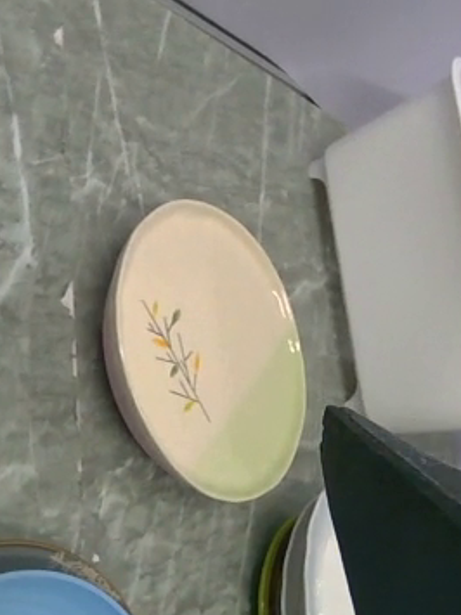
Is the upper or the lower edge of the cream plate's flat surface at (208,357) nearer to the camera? Lower
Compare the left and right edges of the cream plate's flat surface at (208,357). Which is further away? Right
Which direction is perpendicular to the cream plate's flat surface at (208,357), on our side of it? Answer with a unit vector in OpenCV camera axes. (0.80, -0.24, -0.56)
